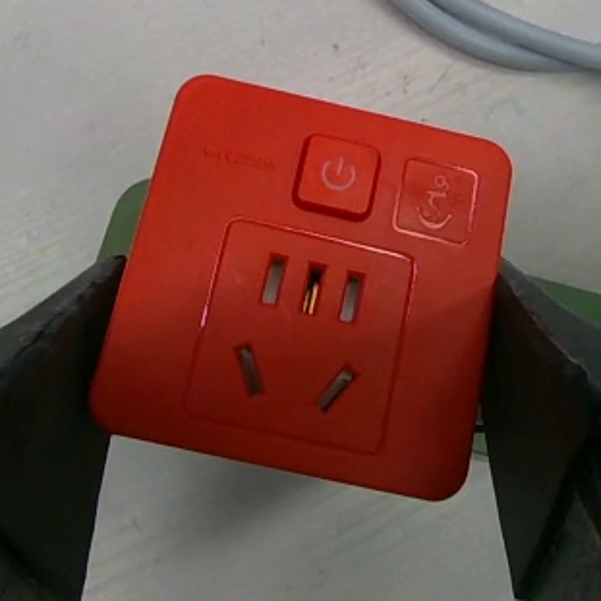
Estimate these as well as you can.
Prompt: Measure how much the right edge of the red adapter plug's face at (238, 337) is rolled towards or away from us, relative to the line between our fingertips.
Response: Away by 5°

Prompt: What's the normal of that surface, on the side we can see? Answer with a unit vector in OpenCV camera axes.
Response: (0.04, -0.07, -1.00)

